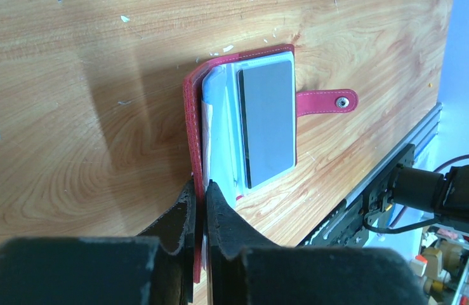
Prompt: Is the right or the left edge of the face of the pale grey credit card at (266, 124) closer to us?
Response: Left.

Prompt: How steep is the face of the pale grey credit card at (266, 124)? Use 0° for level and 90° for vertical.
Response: 6°.

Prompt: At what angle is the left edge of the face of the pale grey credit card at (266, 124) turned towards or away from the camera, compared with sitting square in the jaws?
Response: Towards by 34°.

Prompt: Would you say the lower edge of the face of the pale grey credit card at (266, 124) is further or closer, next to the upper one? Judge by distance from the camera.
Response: Further.

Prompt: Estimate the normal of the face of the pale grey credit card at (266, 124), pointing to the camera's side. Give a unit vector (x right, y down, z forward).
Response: x=0.65, y=0.25, z=-0.72

